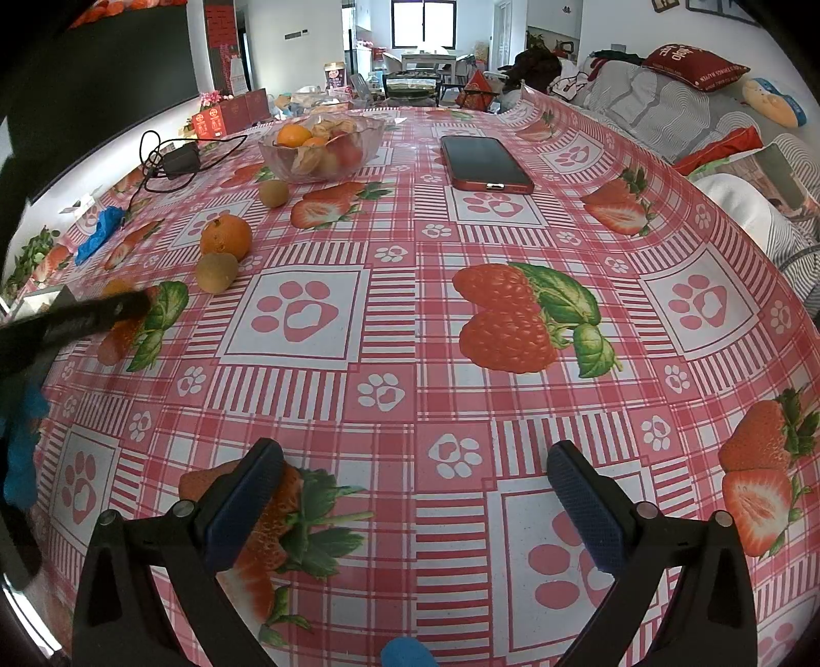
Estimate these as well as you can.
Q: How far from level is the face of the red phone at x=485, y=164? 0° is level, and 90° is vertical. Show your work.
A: Normal (right, down, forward): [-0.04, -0.62, -0.78]
Up: [-0.02, -0.64, -0.77]
Result: 2 degrees
